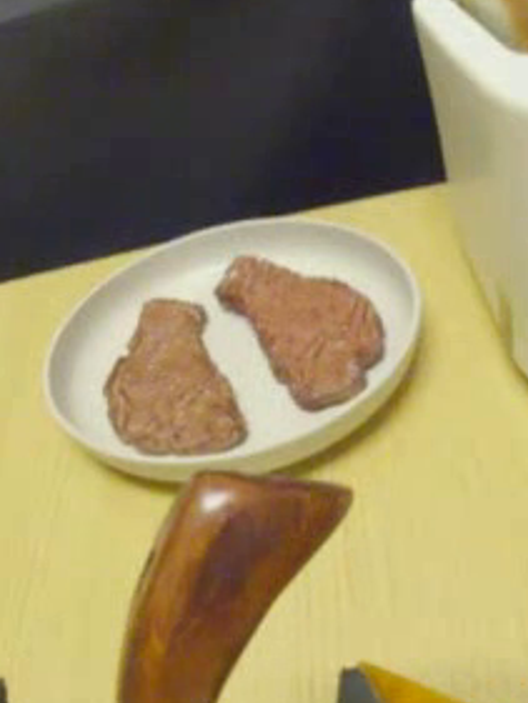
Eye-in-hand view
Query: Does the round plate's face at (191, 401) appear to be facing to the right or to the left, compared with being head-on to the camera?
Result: to the left
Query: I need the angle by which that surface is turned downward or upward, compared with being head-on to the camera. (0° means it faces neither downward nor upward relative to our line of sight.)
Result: 44° upward
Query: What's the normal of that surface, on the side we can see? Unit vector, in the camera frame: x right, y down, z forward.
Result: [-0.27, -0.70, -0.66]
